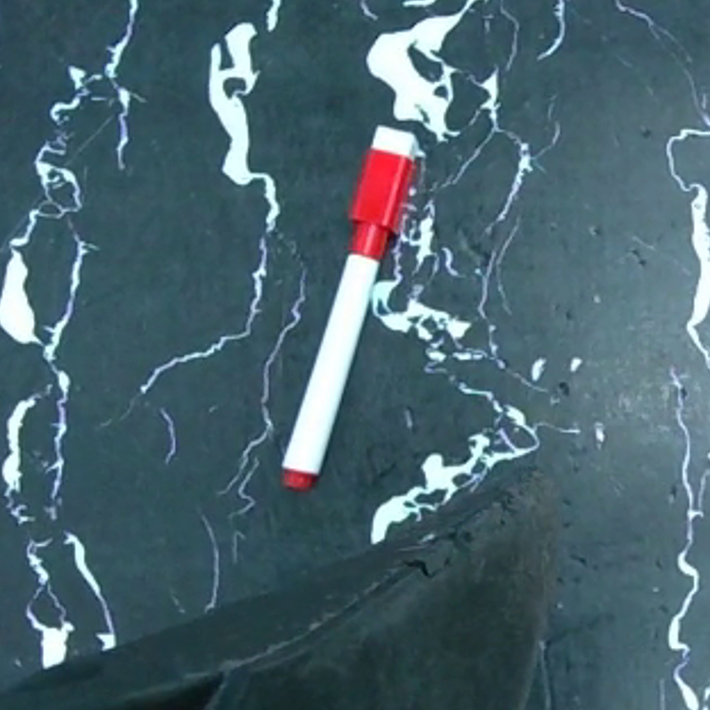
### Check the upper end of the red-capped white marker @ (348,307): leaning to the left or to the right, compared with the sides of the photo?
right

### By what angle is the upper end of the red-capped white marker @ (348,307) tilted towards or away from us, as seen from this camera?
away by 5°

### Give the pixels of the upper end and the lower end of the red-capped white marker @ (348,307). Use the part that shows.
(400,130) and (295,489)

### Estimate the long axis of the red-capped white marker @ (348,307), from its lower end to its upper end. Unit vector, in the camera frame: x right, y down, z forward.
(0.25, -0.97, 0.04)

